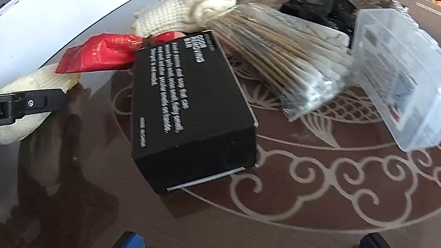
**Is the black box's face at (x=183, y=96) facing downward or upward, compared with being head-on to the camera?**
upward

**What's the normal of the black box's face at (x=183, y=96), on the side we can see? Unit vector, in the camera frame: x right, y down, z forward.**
(-0.12, -0.67, -0.73)

